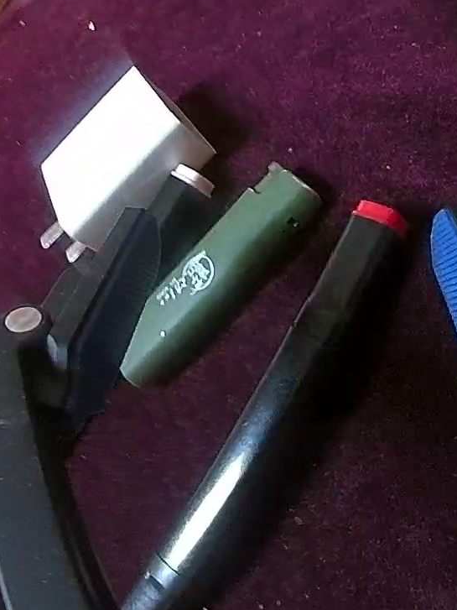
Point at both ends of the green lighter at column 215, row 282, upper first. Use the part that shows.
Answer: column 299, row 179 and column 130, row 382
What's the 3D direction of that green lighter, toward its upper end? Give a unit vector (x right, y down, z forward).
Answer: [0.62, -0.75, -0.22]
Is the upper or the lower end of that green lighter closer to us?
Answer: Upper.
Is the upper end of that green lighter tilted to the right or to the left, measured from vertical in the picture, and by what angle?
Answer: 40 degrees right.
